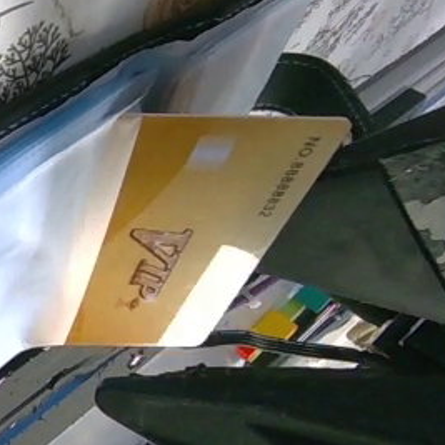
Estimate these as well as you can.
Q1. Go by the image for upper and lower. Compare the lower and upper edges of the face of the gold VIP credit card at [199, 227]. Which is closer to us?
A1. The upper edge

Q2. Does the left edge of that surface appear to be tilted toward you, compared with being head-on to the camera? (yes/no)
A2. Yes

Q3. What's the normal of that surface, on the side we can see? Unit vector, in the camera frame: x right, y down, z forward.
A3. [0.25, 0.67, -0.69]

